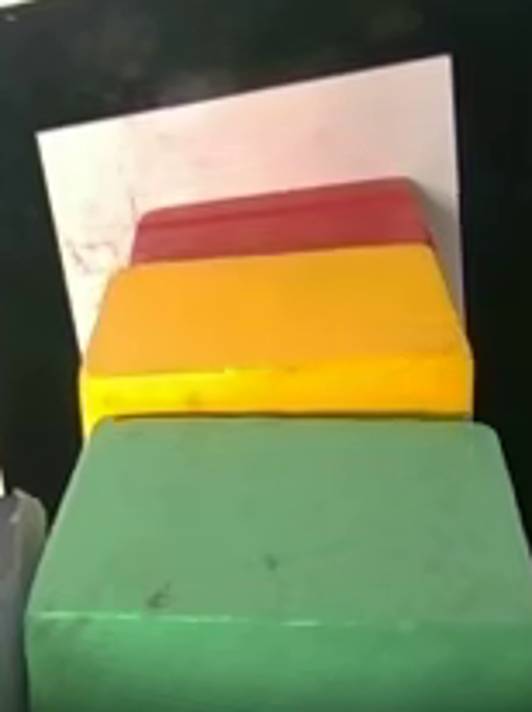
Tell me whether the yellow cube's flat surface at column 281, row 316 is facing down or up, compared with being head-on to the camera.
up

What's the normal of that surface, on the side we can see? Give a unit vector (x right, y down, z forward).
(-0.05, -0.93, -0.35)

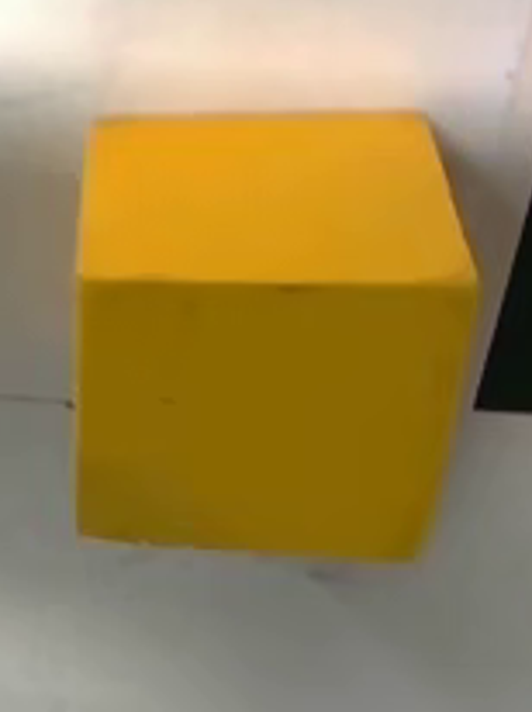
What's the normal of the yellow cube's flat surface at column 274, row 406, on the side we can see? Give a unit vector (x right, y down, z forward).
(0.03, 0.54, -0.84)

